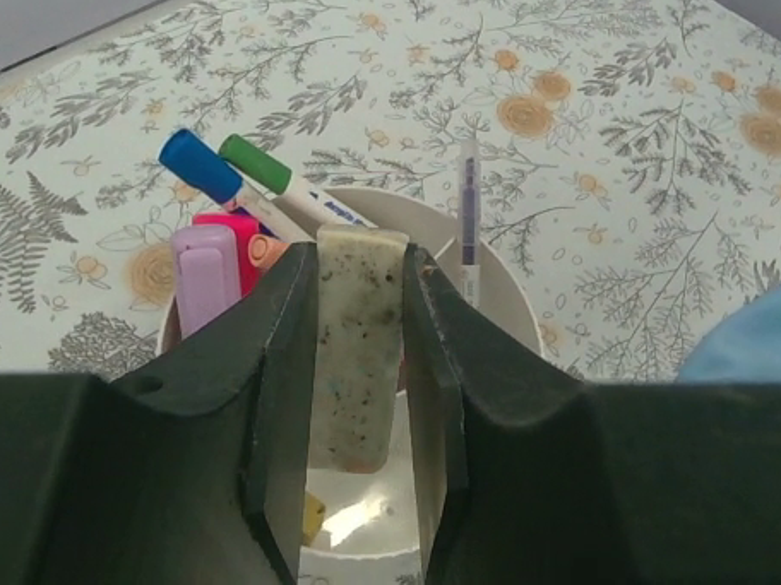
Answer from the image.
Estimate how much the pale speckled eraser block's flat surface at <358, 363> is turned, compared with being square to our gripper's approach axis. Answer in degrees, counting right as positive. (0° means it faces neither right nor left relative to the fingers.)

-10

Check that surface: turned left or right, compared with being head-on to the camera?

Left.

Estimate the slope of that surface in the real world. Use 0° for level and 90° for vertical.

50°.

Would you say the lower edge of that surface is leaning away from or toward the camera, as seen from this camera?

Away.

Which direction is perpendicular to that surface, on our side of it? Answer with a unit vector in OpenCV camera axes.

x=-0.11, y=0.35, z=-0.93

